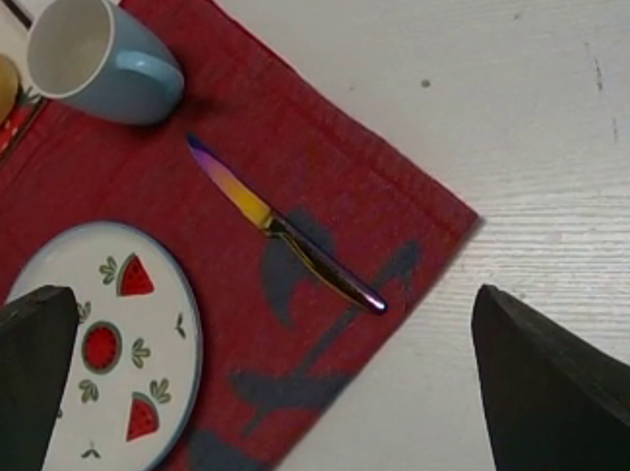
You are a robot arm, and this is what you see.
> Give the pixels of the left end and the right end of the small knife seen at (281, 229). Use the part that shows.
(180, 144) and (382, 314)
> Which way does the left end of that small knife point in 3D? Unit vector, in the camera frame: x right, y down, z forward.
[-0.69, -0.57, 0.44]
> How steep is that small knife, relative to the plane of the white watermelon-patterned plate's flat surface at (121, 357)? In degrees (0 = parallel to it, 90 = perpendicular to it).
1 deg
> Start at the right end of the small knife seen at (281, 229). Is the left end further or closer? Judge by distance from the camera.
further
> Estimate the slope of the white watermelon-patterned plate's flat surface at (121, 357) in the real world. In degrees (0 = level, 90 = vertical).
2 deg
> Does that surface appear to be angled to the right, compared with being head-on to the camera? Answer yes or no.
no
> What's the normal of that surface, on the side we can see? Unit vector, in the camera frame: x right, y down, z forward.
[-0.45, -0.16, -0.88]
